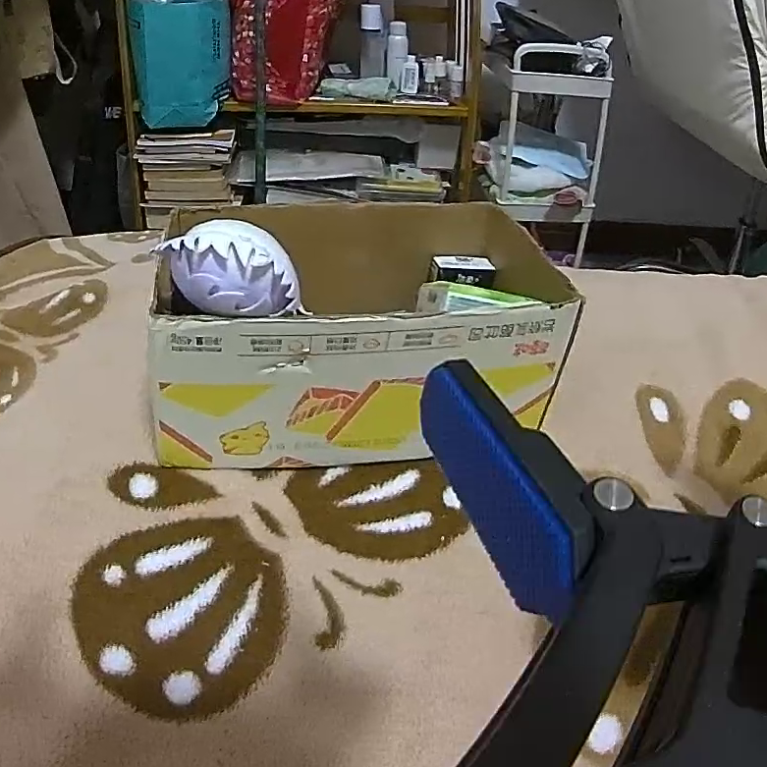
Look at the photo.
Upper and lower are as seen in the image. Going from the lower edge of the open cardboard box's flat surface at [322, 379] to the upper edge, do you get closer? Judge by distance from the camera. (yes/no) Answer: yes
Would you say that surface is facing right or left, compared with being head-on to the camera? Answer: right
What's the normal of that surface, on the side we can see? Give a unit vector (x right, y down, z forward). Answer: (0.23, 0.66, -0.72)
